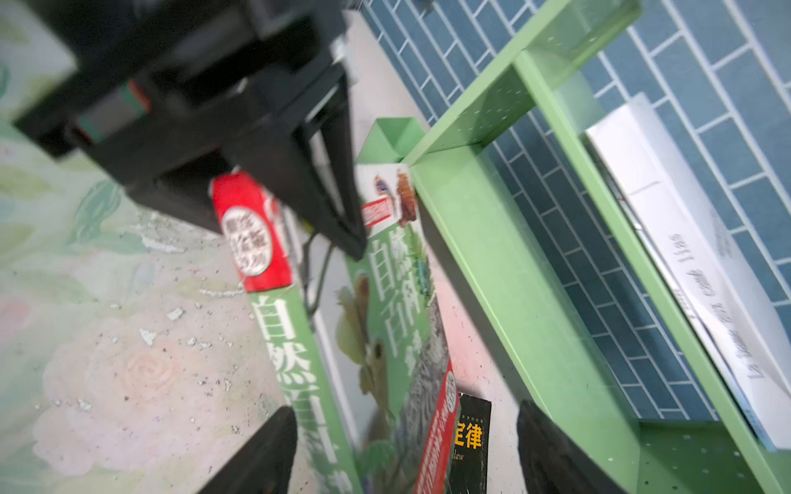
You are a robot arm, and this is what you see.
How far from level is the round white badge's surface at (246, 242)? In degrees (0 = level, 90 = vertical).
60°
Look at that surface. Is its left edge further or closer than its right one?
further
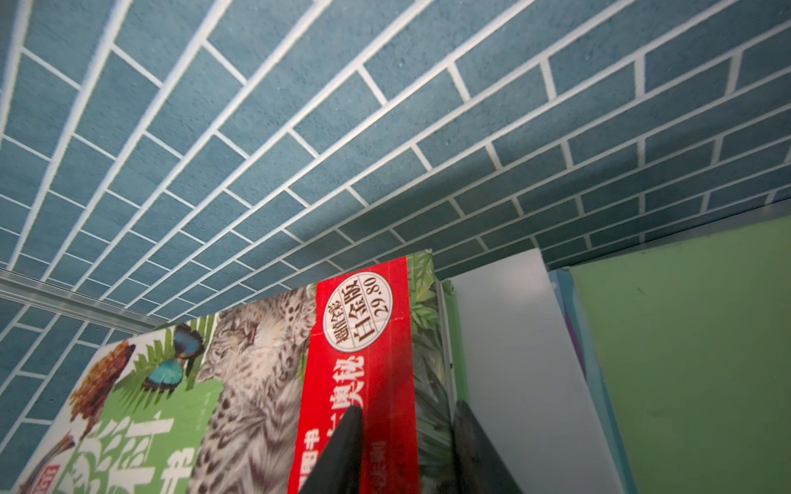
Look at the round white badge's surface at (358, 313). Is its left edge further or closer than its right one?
further
